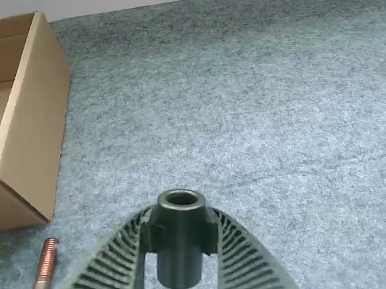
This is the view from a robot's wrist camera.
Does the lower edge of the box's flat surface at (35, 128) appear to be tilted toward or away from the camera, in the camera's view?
Toward.

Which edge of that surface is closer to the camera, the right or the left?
Left.

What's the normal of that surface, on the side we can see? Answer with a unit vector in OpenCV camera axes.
(0.99, -0.17, 0.01)

